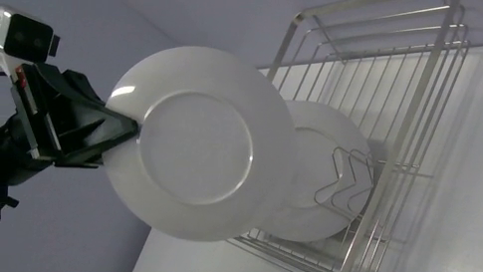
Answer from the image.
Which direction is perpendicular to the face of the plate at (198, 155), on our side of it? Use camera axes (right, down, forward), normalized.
x=-0.01, y=-0.03, z=-1.00
